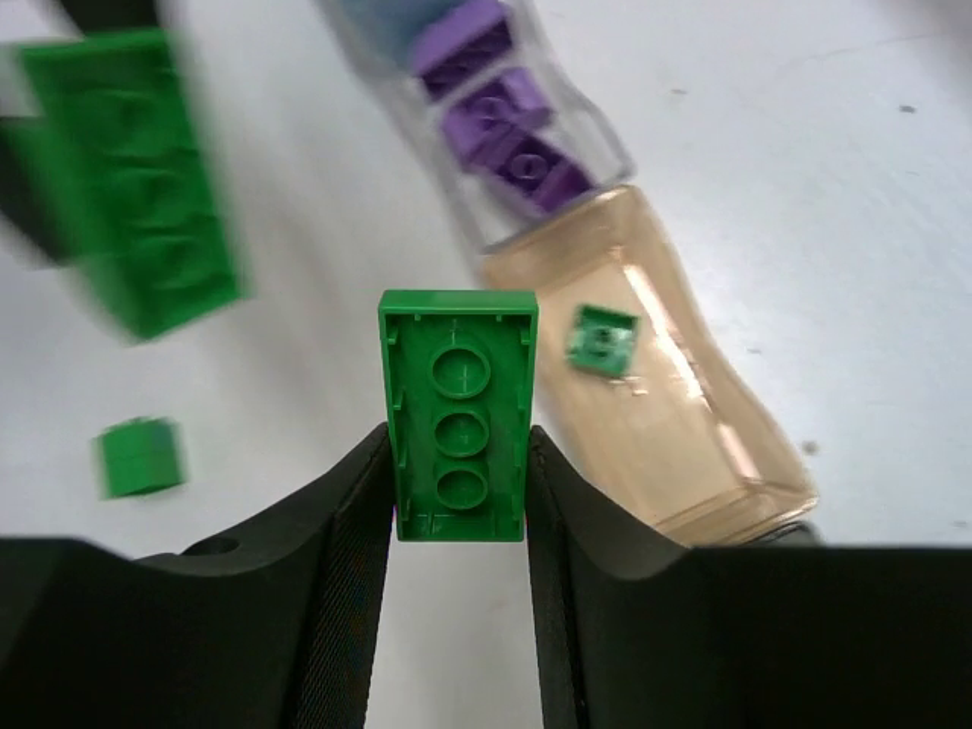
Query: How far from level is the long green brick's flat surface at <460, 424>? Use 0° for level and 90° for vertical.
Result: 37°.
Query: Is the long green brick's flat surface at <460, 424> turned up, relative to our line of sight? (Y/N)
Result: N
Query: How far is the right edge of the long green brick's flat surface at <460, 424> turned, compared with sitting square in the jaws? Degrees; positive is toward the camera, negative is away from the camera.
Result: 1
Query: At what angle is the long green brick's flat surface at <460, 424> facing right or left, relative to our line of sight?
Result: Left by 4°.
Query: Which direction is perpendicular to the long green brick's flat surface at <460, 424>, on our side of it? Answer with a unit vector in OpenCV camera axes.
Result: [-0.02, 0.47, -0.88]
